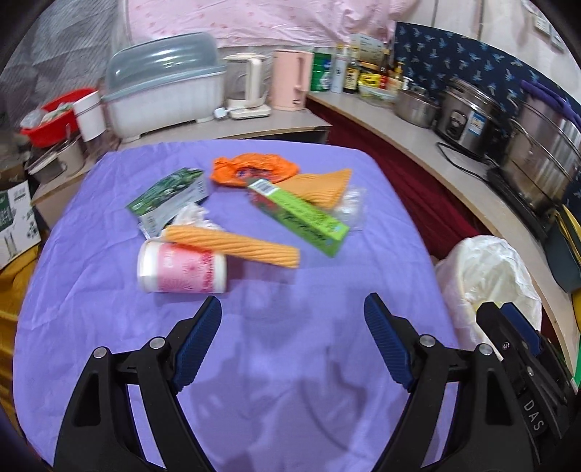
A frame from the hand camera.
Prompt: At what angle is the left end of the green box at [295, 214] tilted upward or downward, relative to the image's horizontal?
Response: 33° upward

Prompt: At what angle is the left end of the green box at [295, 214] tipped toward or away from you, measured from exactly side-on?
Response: 21° away from me

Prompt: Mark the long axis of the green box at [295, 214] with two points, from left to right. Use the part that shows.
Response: [248, 185] and [341, 244]

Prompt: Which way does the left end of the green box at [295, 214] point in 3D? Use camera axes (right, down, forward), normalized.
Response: (-0.79, -0.54, 0.30)

